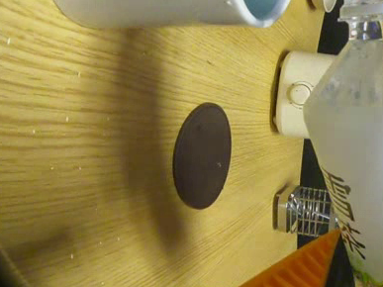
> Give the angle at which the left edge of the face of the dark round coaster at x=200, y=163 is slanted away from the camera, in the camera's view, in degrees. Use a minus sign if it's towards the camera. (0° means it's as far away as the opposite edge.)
-56
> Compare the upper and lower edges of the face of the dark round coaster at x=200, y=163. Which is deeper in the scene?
Lower
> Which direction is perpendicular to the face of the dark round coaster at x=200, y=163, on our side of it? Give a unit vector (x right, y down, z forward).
x=0.80, y=0.13, z=-0.59
